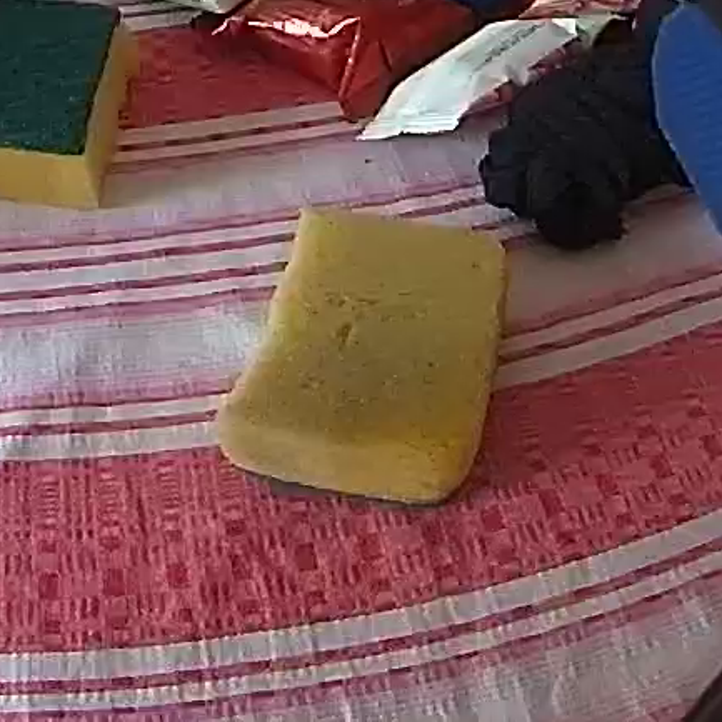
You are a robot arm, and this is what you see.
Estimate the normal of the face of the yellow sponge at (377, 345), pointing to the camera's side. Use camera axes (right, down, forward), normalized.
[0.03, -0.53, -0.85]
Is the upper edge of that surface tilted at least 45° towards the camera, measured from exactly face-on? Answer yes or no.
no
